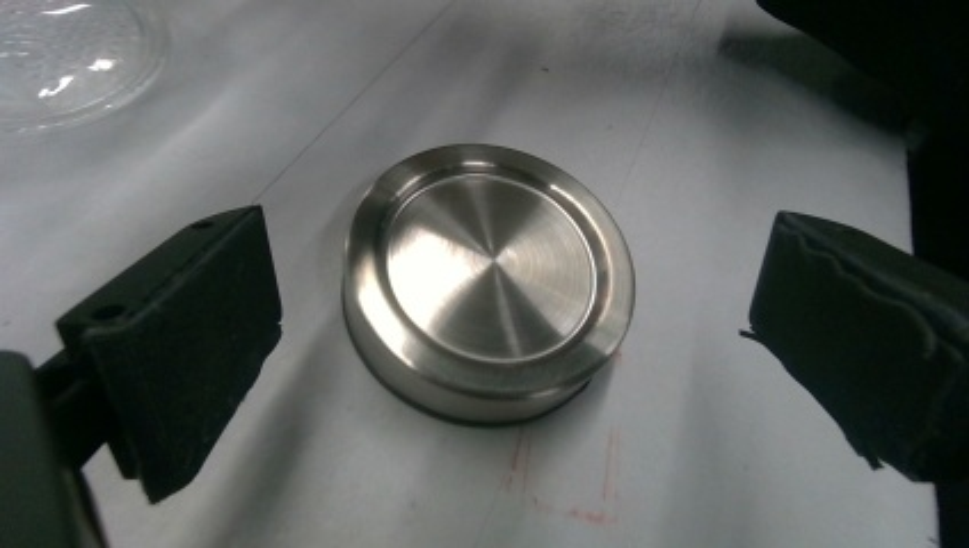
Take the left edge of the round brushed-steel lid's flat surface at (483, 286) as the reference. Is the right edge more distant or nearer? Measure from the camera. More distant.
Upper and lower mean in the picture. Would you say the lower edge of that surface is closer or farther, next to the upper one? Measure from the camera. Closer.
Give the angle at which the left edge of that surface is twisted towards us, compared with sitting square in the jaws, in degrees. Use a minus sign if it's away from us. 12
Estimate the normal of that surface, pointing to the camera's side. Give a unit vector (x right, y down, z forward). x=0.21, y=-0.49, z=-0.85
